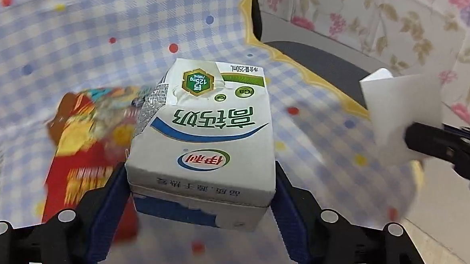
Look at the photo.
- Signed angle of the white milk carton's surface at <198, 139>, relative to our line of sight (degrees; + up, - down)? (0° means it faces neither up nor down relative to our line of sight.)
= 51
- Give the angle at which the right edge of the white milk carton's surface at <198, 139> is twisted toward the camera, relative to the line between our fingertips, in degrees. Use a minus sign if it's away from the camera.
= -1
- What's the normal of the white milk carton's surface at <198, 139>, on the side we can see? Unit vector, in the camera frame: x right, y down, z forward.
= (0.12, -0.80, -0.59)
